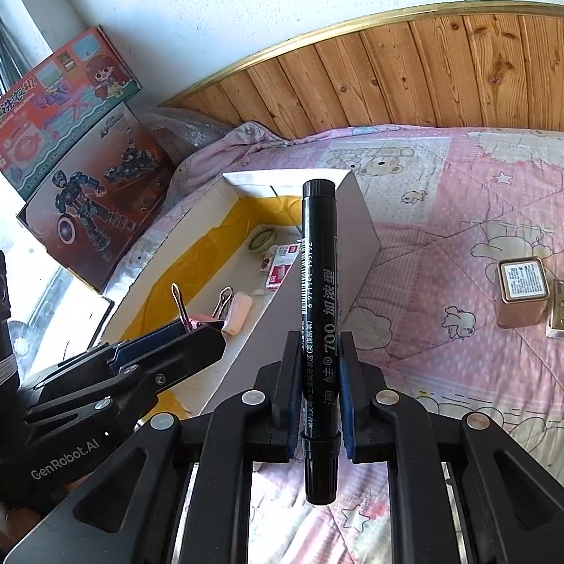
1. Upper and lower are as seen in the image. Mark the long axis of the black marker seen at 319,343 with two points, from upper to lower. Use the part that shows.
319,178 and 320,504
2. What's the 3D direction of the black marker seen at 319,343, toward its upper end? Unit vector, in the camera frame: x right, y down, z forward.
x=0.02, y=-0.99, z=0.12
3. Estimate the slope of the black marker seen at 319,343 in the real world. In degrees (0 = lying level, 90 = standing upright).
27°.
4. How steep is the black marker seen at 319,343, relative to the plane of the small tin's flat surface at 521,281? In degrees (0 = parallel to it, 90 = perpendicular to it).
27°.
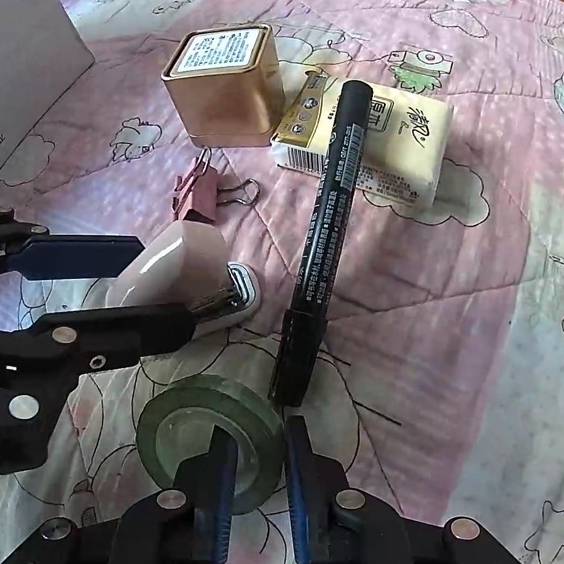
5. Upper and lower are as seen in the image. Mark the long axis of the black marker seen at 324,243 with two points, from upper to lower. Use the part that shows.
359,81 and 282,405
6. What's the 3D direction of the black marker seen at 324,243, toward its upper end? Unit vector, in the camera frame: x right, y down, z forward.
x=0.24, y=-0.97, z=0.09
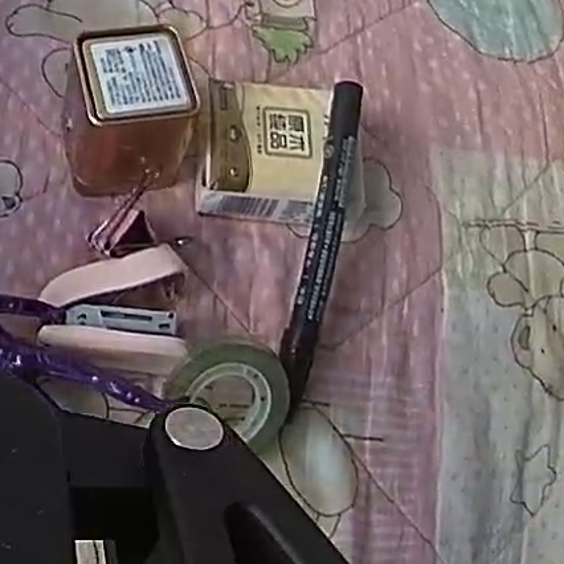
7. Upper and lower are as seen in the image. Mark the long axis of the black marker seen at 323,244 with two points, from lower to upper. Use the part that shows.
282,405 and 347,80
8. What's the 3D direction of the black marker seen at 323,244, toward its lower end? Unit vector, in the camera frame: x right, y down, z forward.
x=-0.20, y=0.95, z=-0.23
